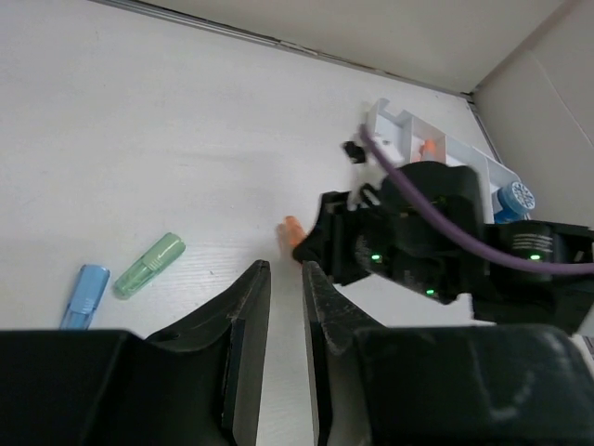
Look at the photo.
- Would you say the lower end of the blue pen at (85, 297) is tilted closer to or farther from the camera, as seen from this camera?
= closer
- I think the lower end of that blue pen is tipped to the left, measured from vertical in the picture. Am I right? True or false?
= true
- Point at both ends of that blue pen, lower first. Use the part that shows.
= (72, 331) and (97, 265)
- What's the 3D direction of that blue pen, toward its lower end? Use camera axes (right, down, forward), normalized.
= [-0.09, 0.86, -0.51]
